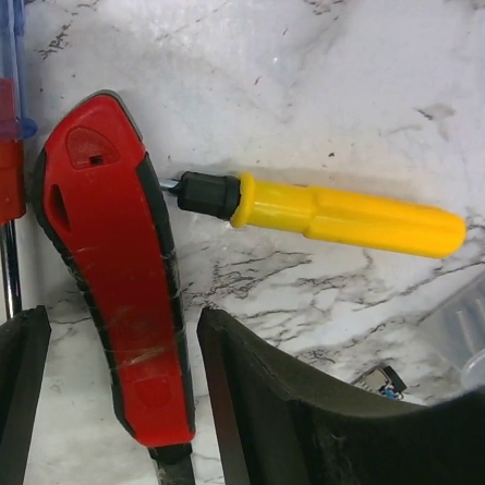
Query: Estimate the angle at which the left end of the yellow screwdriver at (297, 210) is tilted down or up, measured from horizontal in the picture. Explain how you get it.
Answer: Ends: left (160, 185); right (463, 240)
Result: 10 deg up
